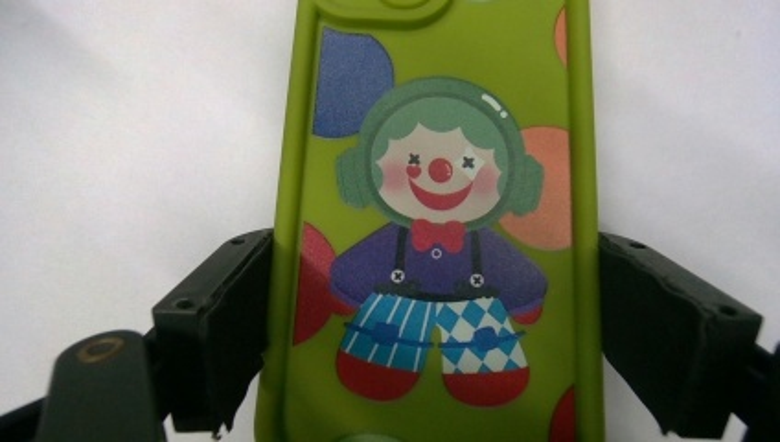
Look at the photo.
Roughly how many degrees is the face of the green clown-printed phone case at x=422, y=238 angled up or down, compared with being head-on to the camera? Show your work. Normal (right, down, forward): (-0.02, -0.17, -0.99)
Result: 7° up
